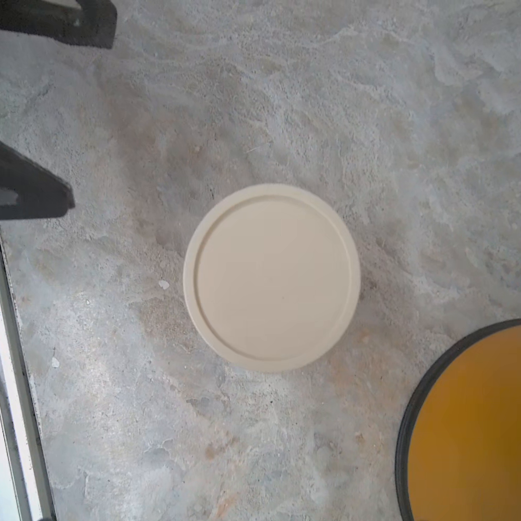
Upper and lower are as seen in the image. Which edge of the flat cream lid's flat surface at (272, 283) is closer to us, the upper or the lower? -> Lower.
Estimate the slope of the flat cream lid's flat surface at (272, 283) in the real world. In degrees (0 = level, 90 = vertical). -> 4 degrees.
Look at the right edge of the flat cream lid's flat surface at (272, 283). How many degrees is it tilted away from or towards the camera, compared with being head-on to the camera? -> 3 degrees away.
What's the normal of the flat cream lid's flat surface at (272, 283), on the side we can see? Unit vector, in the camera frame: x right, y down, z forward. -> (0.01, -0.23, -0.97)
